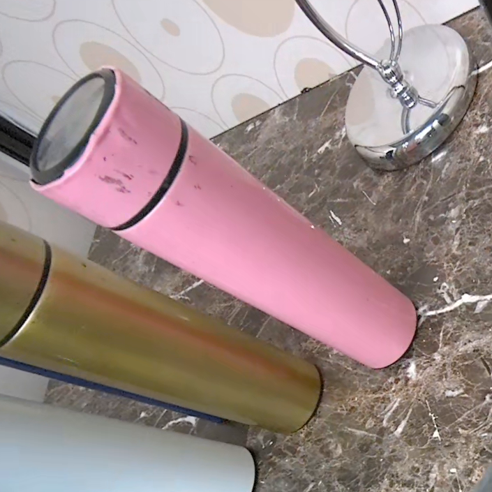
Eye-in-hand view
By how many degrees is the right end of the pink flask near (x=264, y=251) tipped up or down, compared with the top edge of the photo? down by 33 degrees
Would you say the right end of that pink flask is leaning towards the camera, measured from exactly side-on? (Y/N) N
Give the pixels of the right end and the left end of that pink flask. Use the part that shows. (x=408, y=347) and (x=52, y=111)
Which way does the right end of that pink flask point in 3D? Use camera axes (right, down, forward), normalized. [0.75, 0.47, 0.47]
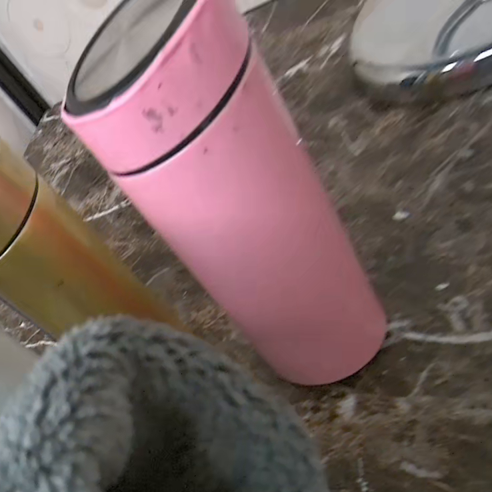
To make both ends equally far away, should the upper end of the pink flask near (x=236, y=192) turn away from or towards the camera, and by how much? turn it away from the camera by 47 degrees
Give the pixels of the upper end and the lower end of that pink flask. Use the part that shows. (x=115, y=7) and (x=353, y=373)
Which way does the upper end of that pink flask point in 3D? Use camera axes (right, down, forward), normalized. [-0.42, -0.58, -0.70]
